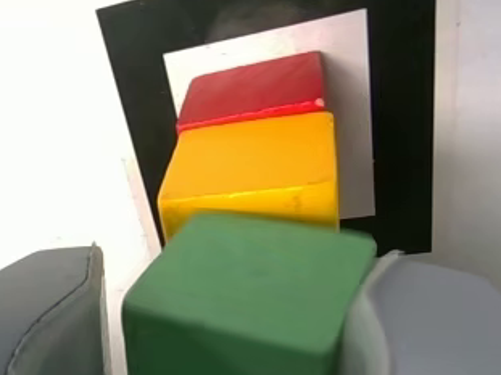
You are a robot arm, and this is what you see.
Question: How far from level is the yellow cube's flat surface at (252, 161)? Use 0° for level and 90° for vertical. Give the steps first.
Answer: Normal (right, down, forward): (-0.16, -0.85, -0.50)
Up: (-0.05, 0.47, -0.88)
Result: 88 deg

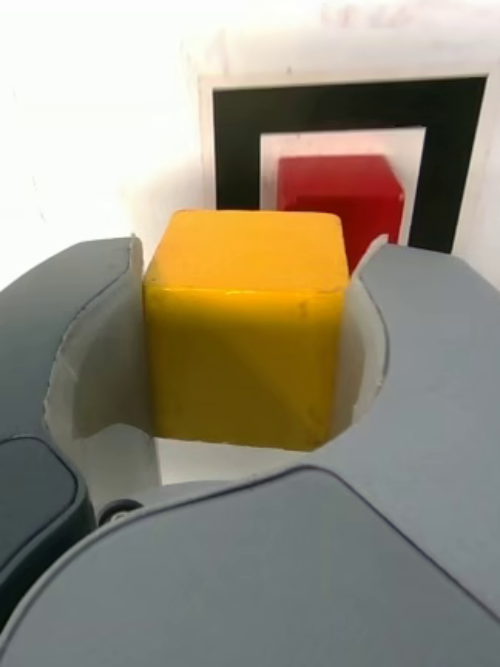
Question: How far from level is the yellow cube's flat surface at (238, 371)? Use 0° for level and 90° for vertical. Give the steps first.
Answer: Normal (right, down, forward): (-0.08, 0.49, -0.87)
Up: (0.00, 0.59, -0.81)
Result: 8 deg

